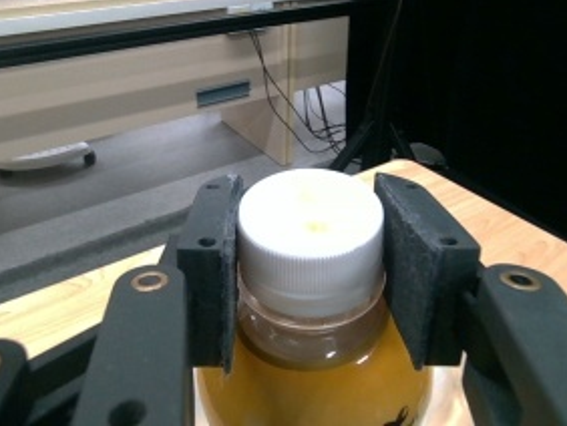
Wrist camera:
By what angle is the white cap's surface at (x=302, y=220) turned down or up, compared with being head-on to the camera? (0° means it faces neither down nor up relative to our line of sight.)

51° up

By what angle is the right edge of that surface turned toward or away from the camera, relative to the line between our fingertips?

1° toward the camera

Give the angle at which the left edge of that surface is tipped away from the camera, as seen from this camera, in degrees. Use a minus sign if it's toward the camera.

-3

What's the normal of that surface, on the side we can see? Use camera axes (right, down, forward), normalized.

(0.01, -0.79, -0.61)

